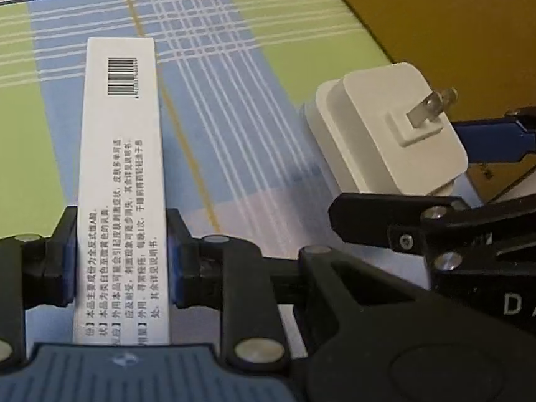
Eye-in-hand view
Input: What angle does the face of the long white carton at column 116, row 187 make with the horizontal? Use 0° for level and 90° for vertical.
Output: 4 deg
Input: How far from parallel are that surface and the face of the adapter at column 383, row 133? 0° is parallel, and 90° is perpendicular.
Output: 13 deg
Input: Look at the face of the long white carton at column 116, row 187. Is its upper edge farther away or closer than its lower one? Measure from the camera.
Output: farther away
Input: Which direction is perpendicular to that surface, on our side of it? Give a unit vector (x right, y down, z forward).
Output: (0.27, -0.42, -0.87)
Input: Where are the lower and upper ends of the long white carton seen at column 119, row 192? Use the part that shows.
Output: column 120, row 345 and column 119, row 37
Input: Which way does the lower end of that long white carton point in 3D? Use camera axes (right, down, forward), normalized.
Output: (0.16, 0.91, -0.39)
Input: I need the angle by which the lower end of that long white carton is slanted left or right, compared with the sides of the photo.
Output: 0 deg
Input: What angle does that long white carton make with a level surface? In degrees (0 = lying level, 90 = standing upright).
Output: 3 deg
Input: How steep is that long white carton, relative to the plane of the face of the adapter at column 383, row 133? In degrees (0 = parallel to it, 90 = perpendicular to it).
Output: 5 deg
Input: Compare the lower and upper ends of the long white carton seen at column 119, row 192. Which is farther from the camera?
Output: the upper end
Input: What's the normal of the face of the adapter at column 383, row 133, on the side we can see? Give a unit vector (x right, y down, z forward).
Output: (0.47, -0.34, -0.82)
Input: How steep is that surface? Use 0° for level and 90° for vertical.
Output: 9 deg
